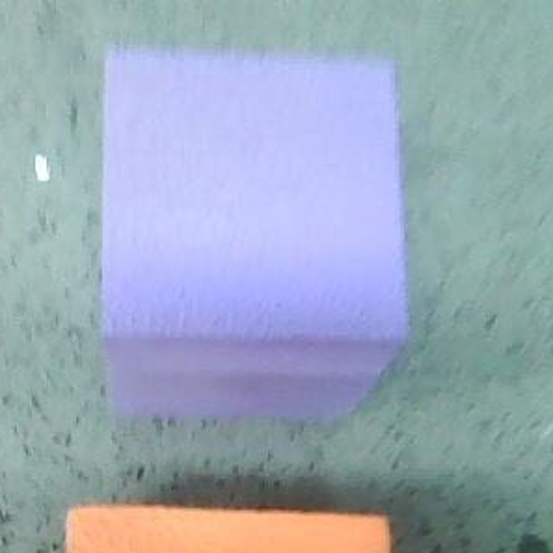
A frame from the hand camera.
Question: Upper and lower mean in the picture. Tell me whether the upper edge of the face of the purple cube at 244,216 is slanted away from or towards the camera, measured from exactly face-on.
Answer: Away.

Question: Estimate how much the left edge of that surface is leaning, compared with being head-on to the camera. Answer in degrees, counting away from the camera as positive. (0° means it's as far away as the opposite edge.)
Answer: -5

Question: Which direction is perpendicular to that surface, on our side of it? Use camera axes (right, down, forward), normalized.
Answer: x=0.11, y=-0.37, z=-0.92

